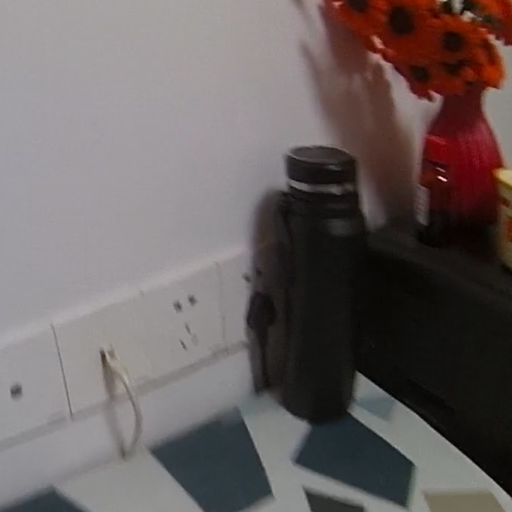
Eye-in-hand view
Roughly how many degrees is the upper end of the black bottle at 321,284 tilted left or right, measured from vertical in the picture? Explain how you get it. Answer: Ends: upper 314,146; lower 311,422
Result: right by 1°
